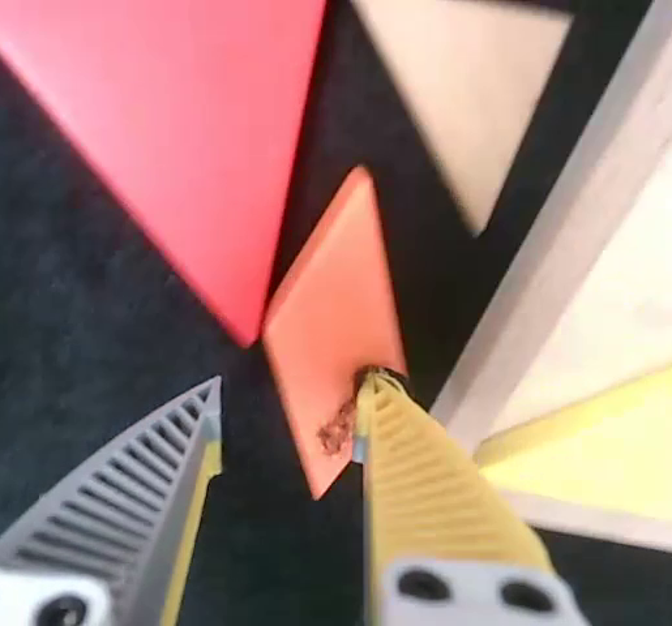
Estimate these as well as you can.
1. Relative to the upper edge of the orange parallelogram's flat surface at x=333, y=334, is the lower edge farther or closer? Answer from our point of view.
farther
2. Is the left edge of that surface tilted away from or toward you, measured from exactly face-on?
toward
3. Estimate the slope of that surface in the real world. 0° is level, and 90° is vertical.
3 degrees
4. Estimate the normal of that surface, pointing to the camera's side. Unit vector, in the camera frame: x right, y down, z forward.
[0.14, 0.48, -0.86]
